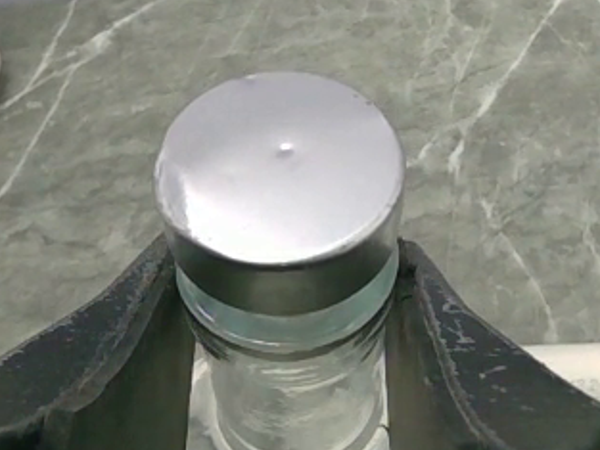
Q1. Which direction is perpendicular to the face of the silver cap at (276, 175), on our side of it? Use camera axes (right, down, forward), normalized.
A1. (-0.05, -0.54, -0.84)

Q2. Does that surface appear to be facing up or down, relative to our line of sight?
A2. Up.

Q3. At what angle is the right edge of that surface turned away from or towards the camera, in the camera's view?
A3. Towards the camera by 5°.

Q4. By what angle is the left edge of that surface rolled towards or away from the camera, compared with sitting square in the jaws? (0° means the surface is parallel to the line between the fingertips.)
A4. Away from the camera by 1°.

